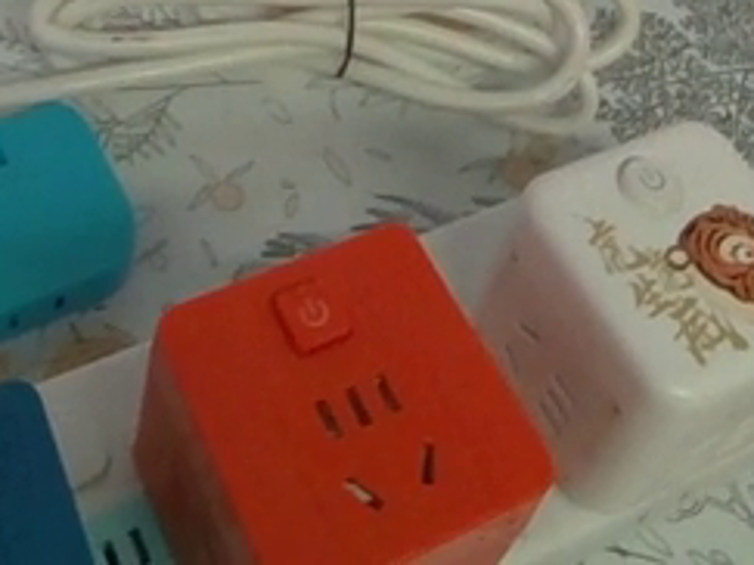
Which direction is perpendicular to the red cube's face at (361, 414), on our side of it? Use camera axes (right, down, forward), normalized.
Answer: [0.20, -0.46, -0.87]
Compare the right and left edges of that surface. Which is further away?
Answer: right
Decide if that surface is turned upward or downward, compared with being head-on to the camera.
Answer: up
